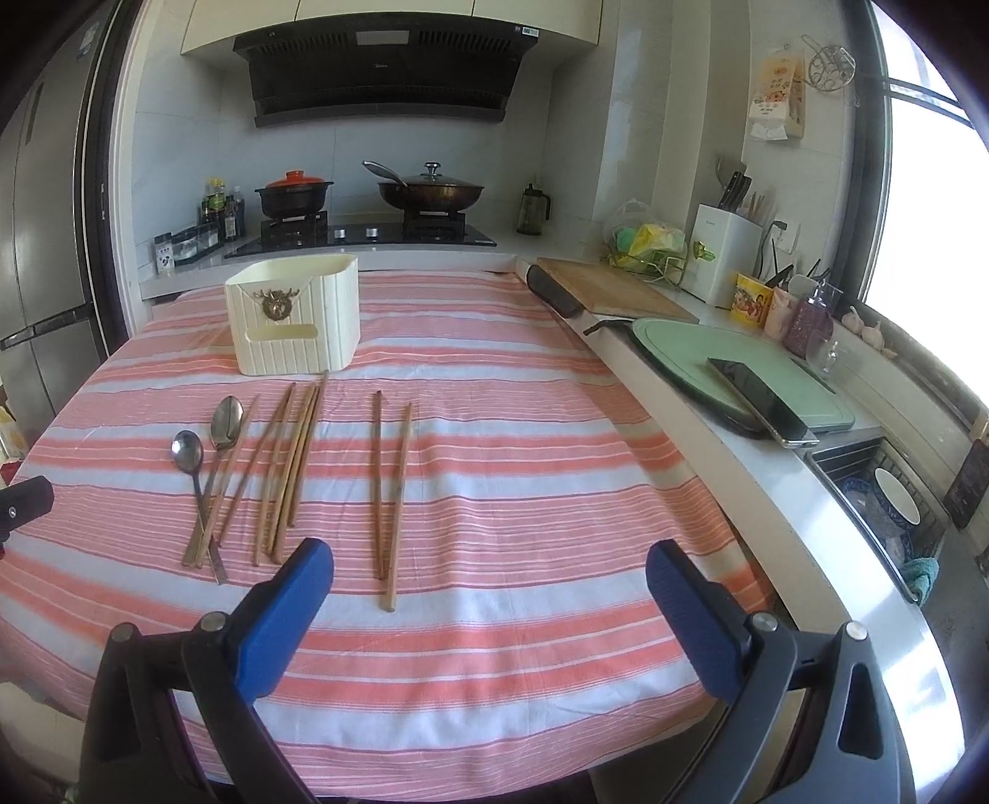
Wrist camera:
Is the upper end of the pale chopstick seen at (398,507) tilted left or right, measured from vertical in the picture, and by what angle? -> 5 degrees right.
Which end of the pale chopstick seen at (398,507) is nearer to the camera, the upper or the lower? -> The lower end.
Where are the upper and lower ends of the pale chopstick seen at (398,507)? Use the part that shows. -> (410,403) and (390,611)
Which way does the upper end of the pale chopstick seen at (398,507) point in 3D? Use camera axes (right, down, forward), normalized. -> (-0.11, -0.54, 0.83)
